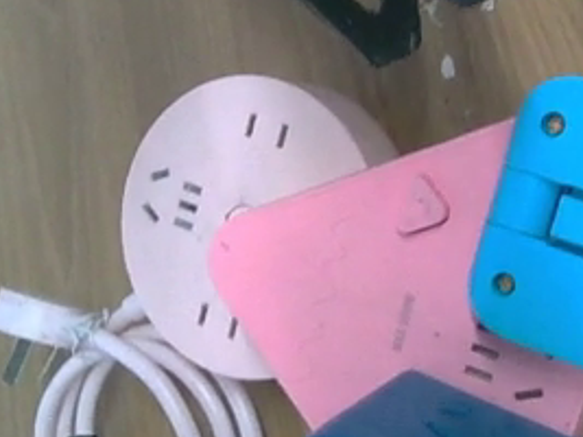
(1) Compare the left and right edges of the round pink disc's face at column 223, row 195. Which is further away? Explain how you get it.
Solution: Normal (right, down, forward): x=-0.56, y=0.02, z=-0.83
Result: The left edge.
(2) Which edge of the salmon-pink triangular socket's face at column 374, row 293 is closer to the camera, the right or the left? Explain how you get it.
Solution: Normal (right, down, forward): x=-0.48, y=0.06, z=-0.87
Result: The right edge.
